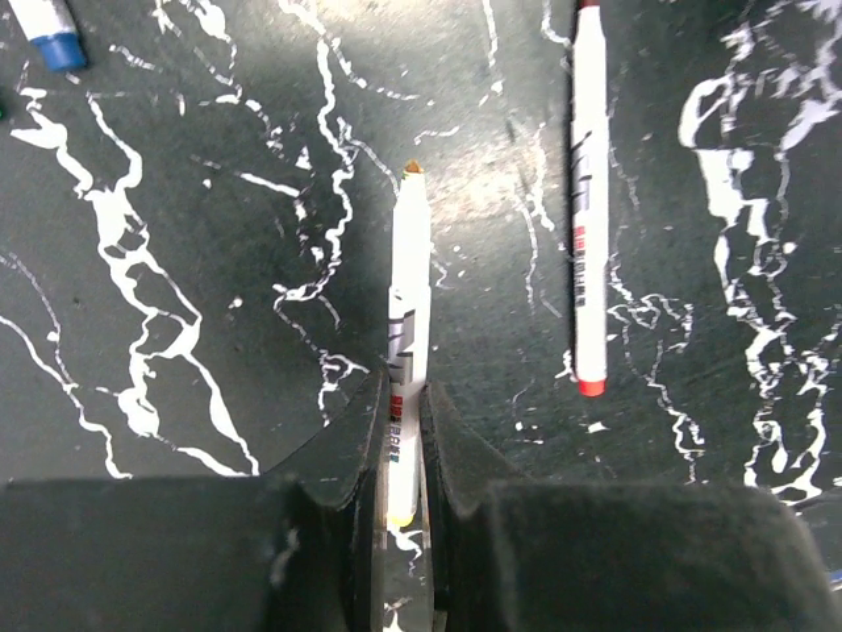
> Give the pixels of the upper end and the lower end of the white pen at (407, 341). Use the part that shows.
(415, 161) and (400, 526)
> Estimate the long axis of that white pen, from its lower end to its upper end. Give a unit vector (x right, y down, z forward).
[0.05, -0.83, -0.56]
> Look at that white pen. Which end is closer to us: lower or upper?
the upper end
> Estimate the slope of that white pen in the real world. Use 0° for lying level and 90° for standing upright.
8 degrees
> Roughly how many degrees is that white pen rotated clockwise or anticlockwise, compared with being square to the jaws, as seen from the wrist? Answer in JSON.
{"direction": "clockwise", "degrees": 2}
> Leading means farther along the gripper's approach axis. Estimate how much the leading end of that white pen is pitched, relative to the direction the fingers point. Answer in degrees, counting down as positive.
-74
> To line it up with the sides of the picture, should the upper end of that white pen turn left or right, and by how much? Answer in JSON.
{"turn": "left", "degrees": 2}
